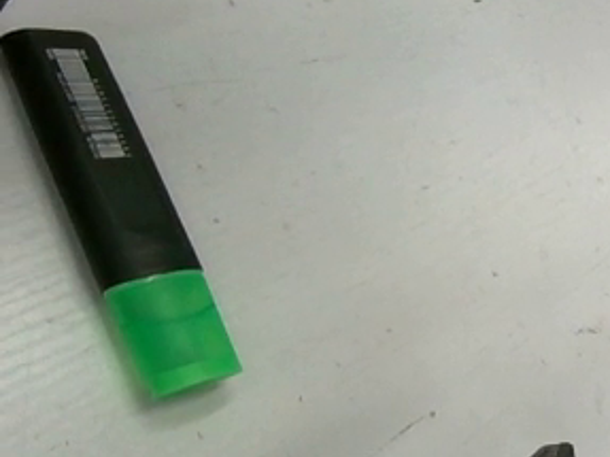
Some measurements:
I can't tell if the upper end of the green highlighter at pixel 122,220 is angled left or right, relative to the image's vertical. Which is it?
left
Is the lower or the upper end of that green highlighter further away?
the upper end
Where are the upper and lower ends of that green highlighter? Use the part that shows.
39,28 and 194,387
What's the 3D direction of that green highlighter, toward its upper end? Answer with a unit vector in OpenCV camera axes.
x=-0.33, y=-0.92, z=0.22
